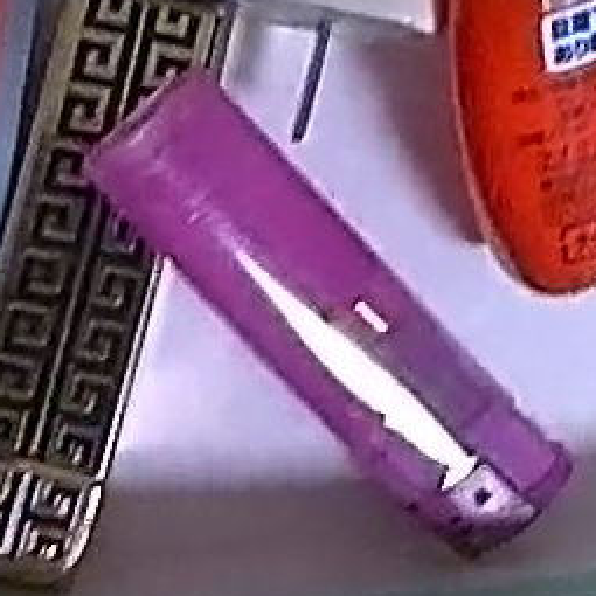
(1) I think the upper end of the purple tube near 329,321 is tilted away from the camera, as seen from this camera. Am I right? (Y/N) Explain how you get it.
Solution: Ends: upper 138,103; lower 524,530
Axis, lower to upper (right, down, forward): [-0.61, -0.71, -0.34]
Result: N
